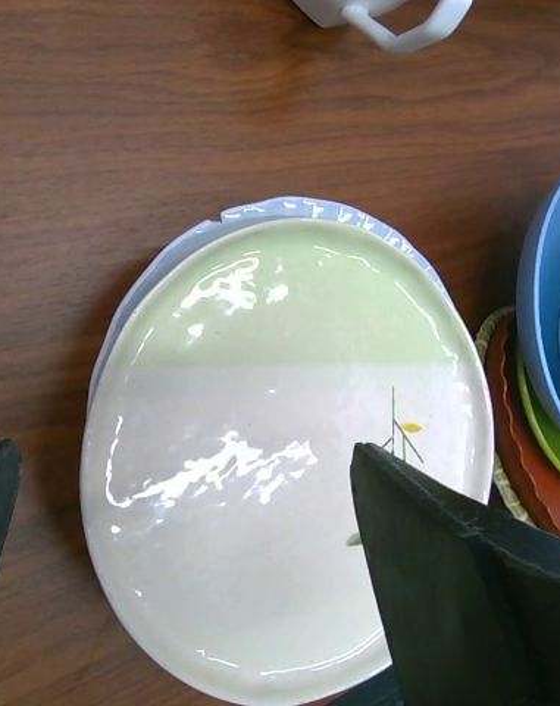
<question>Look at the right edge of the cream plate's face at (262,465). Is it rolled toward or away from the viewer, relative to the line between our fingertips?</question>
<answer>away</answer>
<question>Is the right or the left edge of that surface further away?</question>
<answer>the right edge</answer>
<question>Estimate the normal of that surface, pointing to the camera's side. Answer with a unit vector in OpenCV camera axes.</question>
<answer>(0.54, -0.02, -0.84)</answer>
